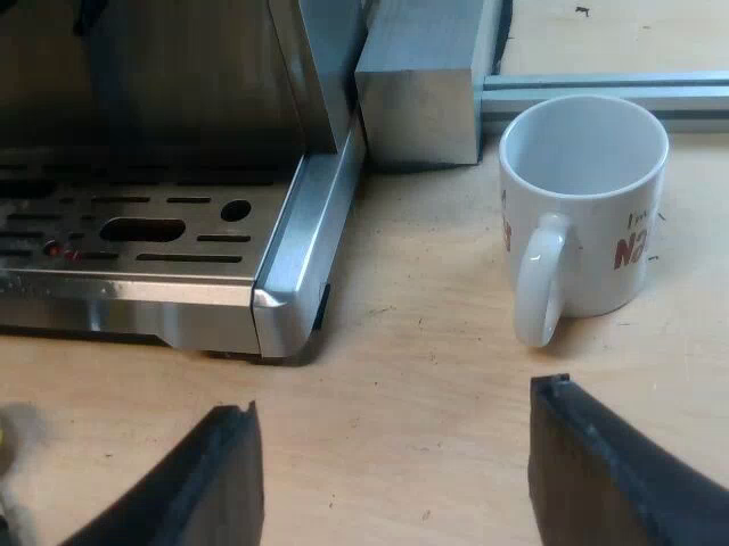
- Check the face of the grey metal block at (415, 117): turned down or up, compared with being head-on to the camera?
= Down.
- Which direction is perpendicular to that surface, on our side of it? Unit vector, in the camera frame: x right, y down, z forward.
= x=-0.16, y=0.74, z=-0.65
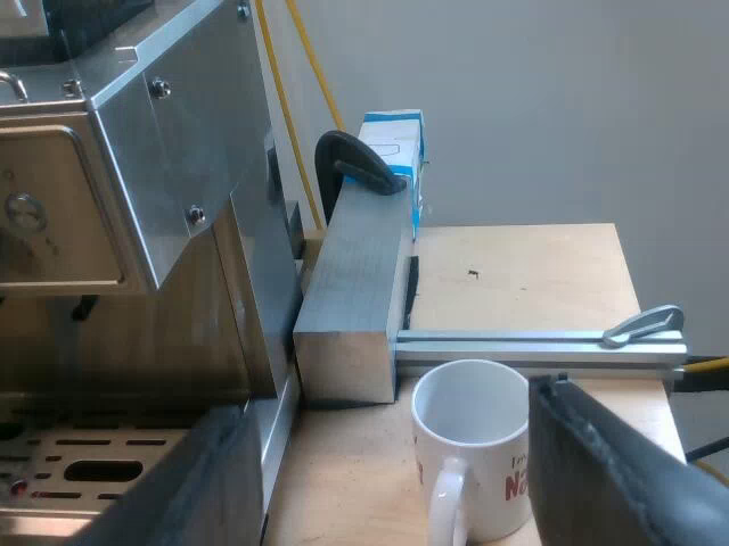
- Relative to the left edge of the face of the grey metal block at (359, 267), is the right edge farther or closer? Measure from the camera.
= Closer.
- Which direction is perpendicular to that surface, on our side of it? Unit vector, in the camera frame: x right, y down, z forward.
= x=-0.09, y=-0.84, z=-0.53
